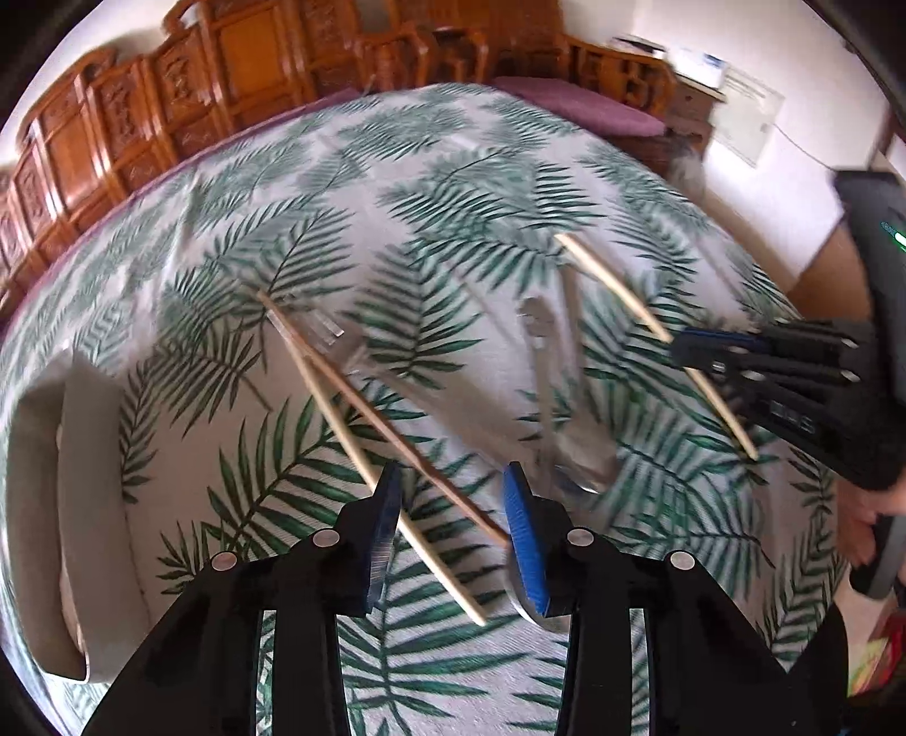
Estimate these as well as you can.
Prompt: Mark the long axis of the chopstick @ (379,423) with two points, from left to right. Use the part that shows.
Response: (258,292) and (511,544)

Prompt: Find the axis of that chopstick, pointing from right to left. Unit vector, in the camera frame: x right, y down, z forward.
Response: (-0.73, -0.59, 0.35)

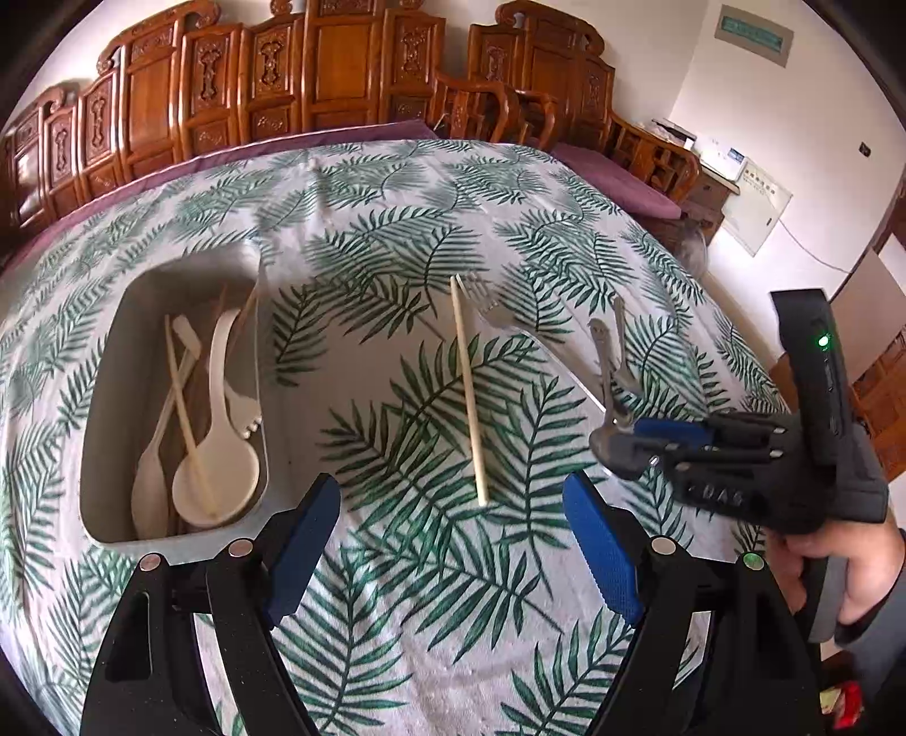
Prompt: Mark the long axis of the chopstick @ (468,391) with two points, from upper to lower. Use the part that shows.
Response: (452,275) and (484,506)

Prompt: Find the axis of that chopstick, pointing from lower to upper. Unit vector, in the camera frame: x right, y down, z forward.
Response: (-0.09, -0.79, 0.61)

